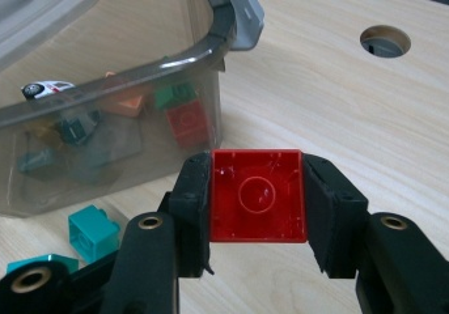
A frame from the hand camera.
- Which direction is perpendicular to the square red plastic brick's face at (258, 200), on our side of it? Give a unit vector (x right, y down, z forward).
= [-0.10, -0.28, -0.95]
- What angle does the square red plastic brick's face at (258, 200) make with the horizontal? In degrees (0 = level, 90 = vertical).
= 11 degrees
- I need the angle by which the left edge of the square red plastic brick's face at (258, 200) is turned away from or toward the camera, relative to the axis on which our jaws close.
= away by 5 degrees
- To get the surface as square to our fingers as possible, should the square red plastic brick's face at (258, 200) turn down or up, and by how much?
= turn it down by 34 degrees
